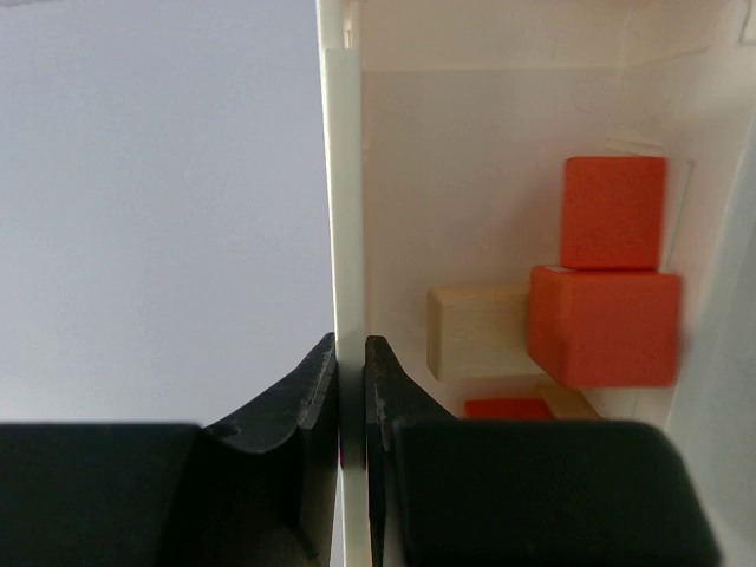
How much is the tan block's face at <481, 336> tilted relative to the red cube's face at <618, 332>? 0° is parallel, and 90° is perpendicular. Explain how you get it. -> Normal (right, down, forward): x=0.09, y=0.15, z=-0.99
Other normal: x=0.06, y=0.09, z=-0.99
Result: 3 degrees
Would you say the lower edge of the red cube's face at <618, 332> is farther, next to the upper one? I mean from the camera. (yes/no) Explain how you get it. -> Normal (right, down, forward): x=0.06, y=0.09, z=-0.99
Result: yes
